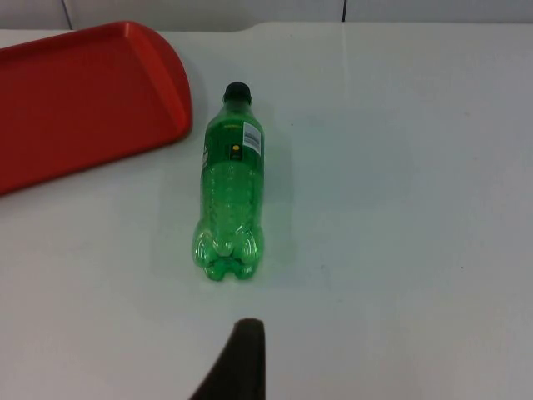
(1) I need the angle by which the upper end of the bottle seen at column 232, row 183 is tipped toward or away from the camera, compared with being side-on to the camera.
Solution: Away by 39 degrees
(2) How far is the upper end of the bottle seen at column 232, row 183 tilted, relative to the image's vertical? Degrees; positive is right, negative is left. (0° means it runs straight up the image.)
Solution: 3
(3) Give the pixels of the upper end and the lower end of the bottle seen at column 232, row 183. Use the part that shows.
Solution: column 236, row 82 and column 227, row 280
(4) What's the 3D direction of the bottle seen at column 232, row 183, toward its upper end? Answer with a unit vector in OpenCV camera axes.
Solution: [0.00, -0.81, 0.58]
